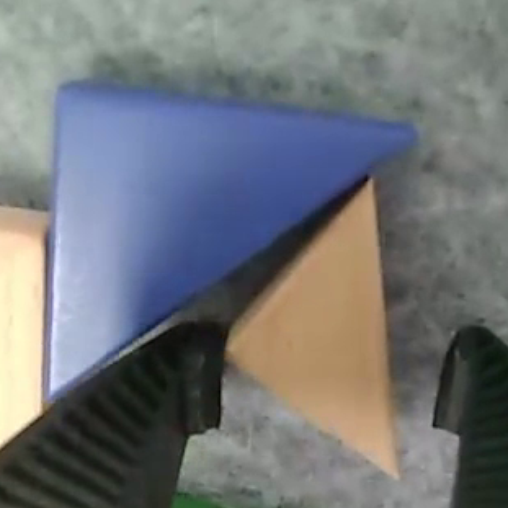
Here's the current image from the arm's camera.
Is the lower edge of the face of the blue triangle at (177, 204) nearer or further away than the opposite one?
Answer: Further away
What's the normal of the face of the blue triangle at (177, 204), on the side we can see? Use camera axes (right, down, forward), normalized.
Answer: (0.00, 0.33, -0.94)
